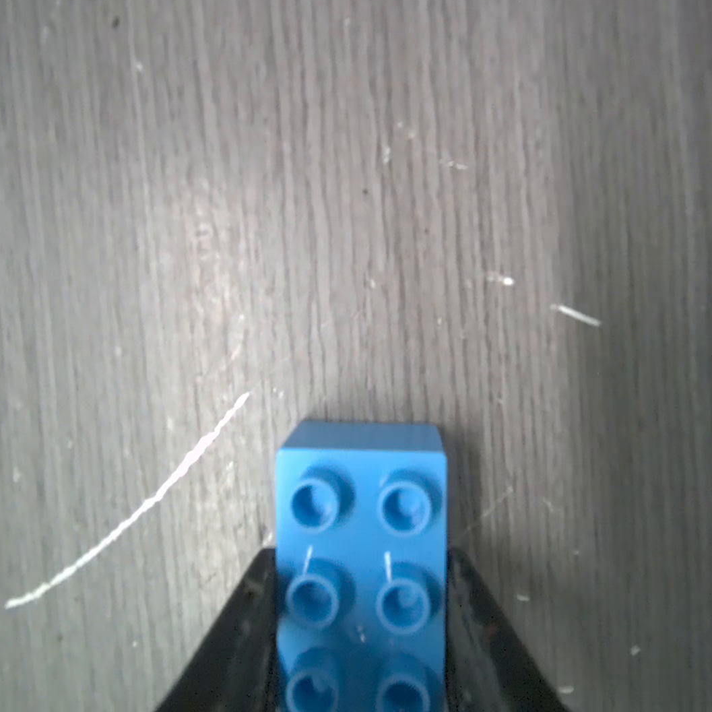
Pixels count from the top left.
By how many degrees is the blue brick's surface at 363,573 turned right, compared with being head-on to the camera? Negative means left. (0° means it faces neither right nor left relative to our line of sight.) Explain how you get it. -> Normal (right, down, forward): [-0.08, 0.09, -0.99]
Result: -4
